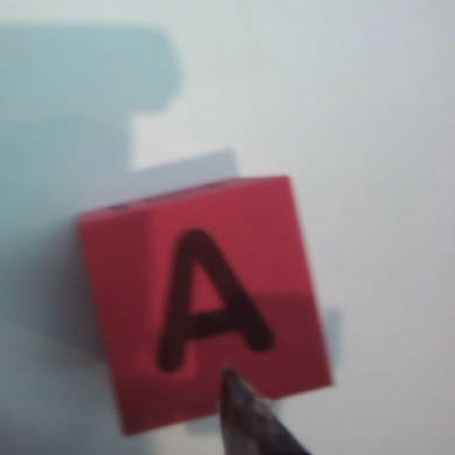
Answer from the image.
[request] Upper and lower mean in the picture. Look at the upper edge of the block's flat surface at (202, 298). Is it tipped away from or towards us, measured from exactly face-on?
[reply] towards us
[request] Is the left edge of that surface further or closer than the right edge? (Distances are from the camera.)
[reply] closer
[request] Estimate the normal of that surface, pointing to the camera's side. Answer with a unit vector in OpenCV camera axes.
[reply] (0.28, 0.09, -0.95)
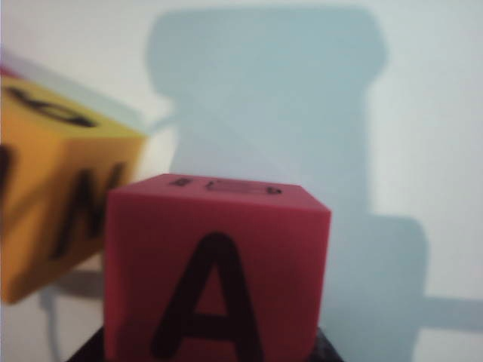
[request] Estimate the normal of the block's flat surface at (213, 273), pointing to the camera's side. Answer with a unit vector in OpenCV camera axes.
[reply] (0.00, 0.14, -0.99)
